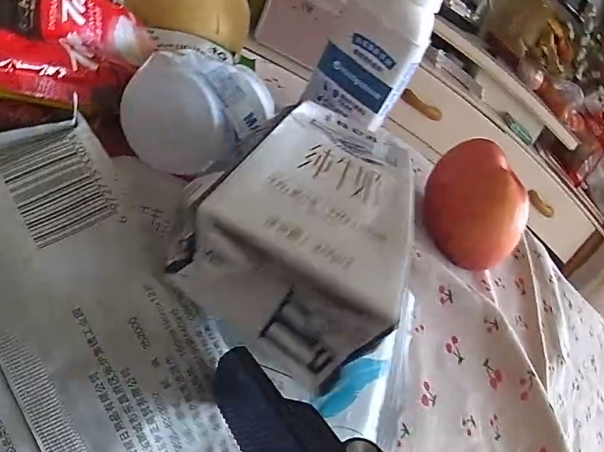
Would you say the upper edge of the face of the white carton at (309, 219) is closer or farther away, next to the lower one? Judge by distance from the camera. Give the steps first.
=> Normal (right, down, forward): x=0.40, y=-0.78, z=-0.48
Result: farther away
